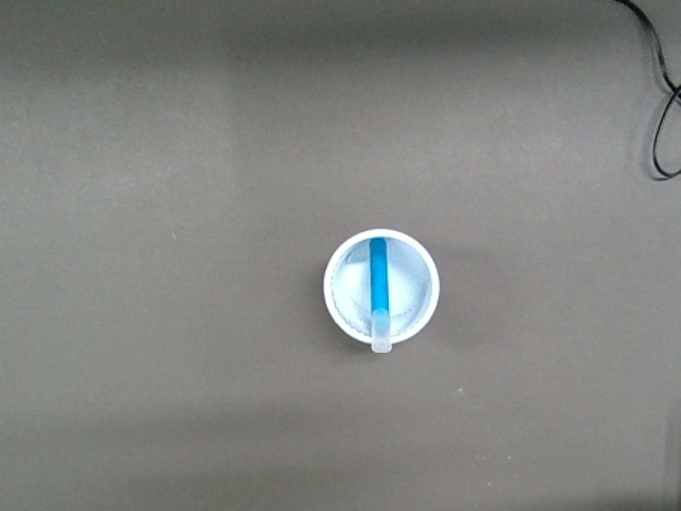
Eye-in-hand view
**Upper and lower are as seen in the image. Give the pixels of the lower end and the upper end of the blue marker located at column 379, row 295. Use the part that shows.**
column 381, row 352 and column 377, row 237

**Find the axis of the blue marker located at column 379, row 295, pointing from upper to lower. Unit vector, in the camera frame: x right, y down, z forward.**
[-0.02, 0.72, -0.70]

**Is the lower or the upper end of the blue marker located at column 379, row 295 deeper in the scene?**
the upper end

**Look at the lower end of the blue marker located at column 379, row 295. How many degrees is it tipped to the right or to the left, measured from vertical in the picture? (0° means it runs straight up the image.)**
2 degrees to the right

